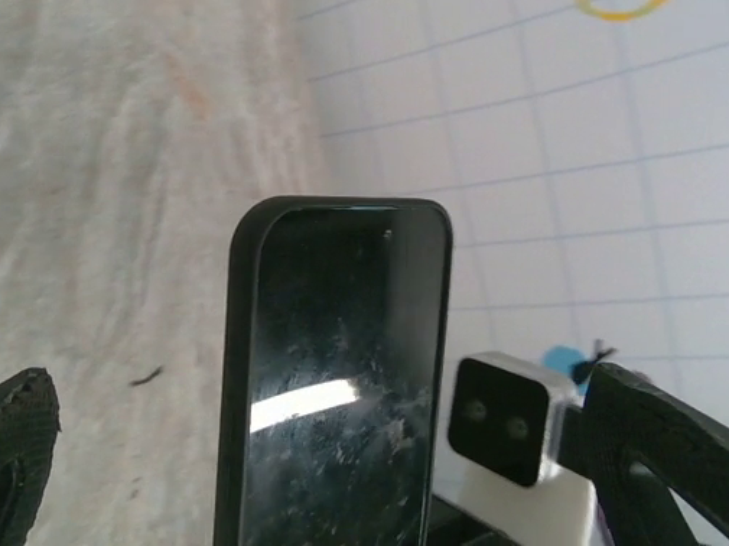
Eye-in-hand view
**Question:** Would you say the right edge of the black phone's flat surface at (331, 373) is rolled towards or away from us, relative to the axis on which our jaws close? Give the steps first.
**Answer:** Normal (right, down, forward): (0.69, 0.22, -0.69)
Line between the fingertips: (1.00, -0.01, 0.08)
Result: away from us

